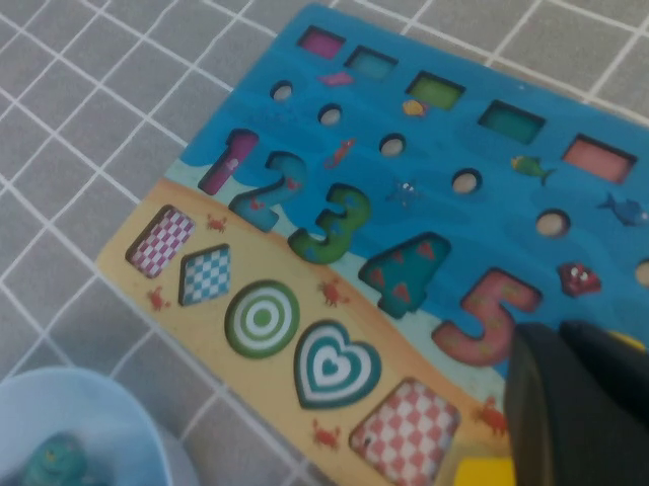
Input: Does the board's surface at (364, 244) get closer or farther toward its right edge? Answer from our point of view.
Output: closer
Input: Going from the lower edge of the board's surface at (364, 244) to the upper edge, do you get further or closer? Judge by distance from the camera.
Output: further
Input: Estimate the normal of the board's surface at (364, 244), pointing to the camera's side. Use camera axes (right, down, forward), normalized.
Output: x=-0.32, y=-0.40, z=-0.86
